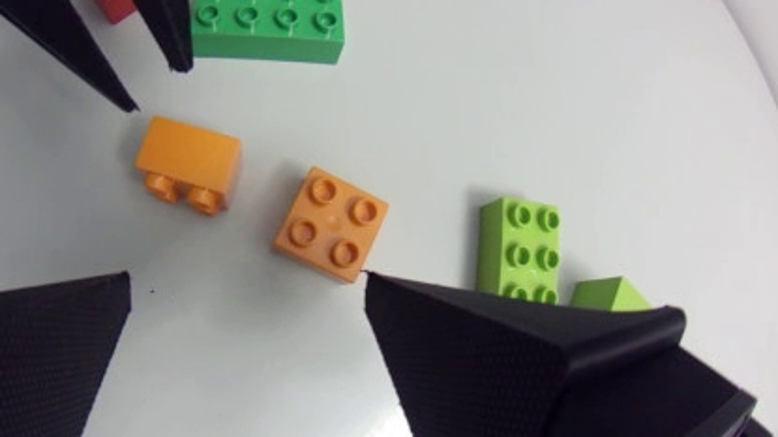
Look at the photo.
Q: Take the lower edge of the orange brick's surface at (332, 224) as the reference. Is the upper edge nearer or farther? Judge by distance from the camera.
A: Farther.
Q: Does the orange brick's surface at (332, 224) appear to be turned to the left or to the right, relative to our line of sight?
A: Right.
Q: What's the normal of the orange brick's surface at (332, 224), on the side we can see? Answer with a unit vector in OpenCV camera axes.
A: x=0.33, y=-0.20, z=-0.92
